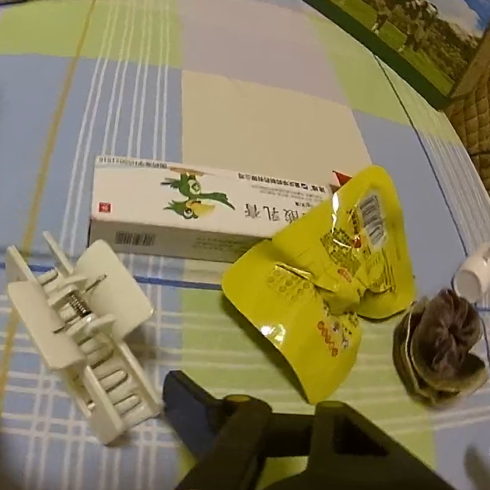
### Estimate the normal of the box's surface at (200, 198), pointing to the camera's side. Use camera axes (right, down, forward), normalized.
[0.35, -0.53, -0.77]

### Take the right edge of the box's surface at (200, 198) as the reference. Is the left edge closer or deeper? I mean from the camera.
Closer.

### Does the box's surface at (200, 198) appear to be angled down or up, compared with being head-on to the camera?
Up.

